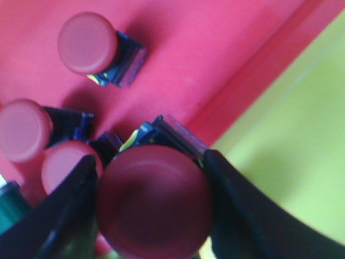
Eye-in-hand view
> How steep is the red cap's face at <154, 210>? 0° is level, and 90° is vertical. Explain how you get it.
Normal (right, down, forward): [-0.04, 0.05, -1.00]
Up: [-0.16, 0.05, -0.99]
Result: 7 degrees
